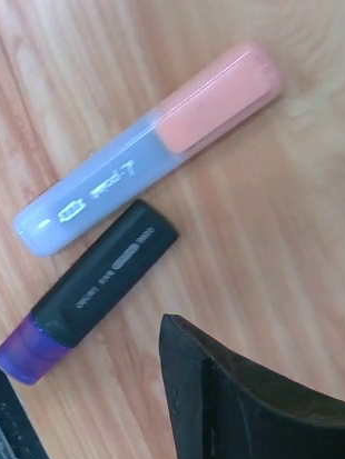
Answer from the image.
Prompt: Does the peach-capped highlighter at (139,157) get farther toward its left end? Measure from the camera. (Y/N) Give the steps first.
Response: Ends: left (27,246); right (269,56)
Axis, right to left (right, down, forward): x=-0.80, y=0.55, z=0.23
Result: Y

